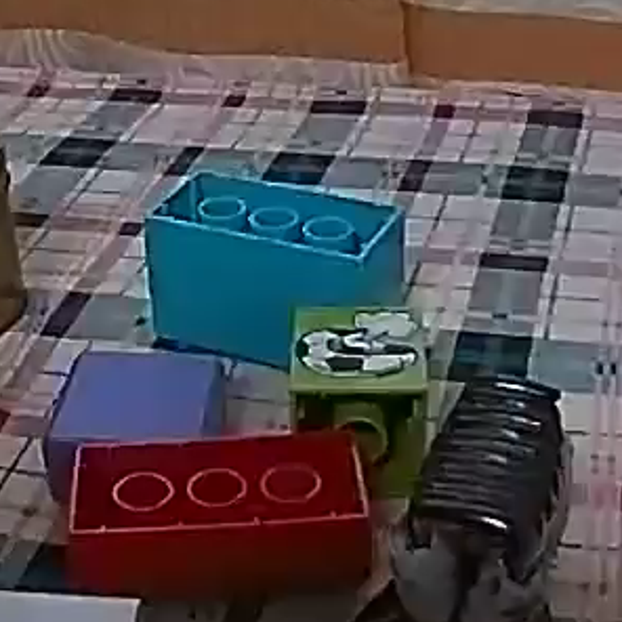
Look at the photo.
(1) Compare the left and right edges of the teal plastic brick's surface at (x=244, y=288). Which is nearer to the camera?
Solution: The right edge.
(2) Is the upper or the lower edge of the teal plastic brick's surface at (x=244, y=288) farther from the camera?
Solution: The lower edge.
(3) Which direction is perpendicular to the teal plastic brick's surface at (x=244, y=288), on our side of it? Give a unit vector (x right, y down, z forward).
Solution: (-0.39, 0.45, -0.80)
